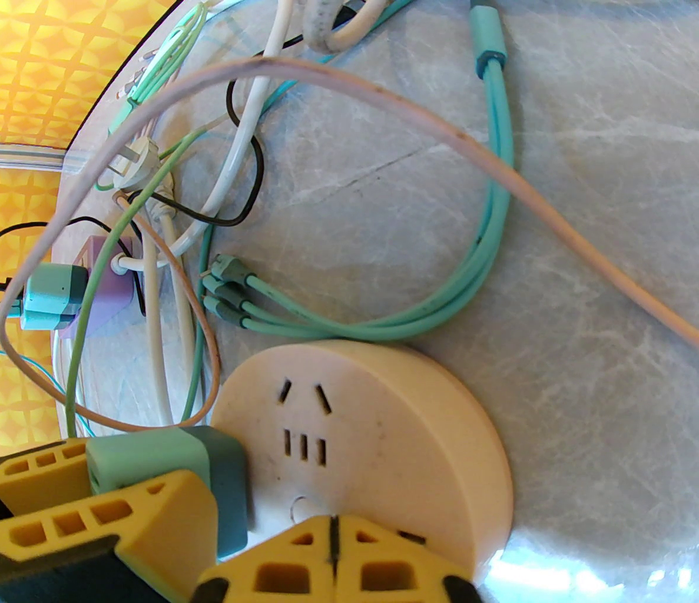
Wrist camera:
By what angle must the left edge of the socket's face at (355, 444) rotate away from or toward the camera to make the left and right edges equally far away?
Turn it toward the camera by 37°

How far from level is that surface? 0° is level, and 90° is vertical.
1°

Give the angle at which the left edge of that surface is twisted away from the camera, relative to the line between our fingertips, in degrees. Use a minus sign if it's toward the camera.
40

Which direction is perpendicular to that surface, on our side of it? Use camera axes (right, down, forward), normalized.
[-0.60, -0.02, -0.80]

